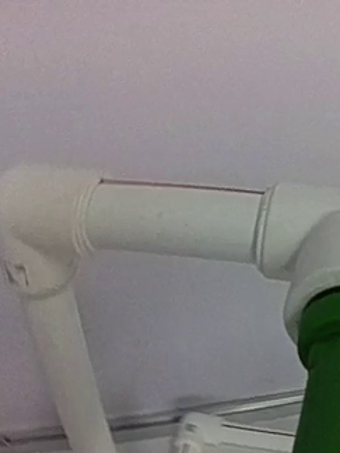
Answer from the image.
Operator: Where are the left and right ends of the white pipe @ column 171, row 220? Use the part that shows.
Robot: column 85, row 212 and column 257, row 231
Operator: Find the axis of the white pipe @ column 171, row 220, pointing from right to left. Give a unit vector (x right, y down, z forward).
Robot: x=-0.93, y=-0.11, z=0.36
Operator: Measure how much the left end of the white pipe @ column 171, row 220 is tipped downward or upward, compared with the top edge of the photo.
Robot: 6° up
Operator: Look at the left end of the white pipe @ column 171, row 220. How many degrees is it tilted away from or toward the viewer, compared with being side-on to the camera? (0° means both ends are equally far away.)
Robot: 22° away
